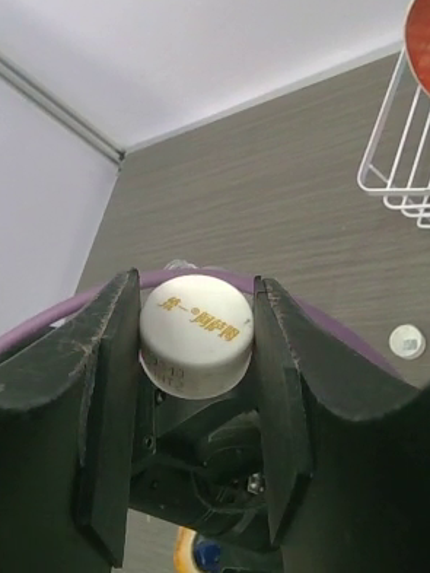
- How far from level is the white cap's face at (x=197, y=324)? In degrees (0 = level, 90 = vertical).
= 42°
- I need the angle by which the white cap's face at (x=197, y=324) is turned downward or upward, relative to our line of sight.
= upward by 29°
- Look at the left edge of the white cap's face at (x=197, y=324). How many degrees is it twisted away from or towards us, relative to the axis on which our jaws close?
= towards us by 2°
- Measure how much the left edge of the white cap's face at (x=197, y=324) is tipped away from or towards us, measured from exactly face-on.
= towards us by 1°
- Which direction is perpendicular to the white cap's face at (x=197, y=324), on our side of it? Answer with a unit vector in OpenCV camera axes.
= (0.05, -0.54, -0.84)
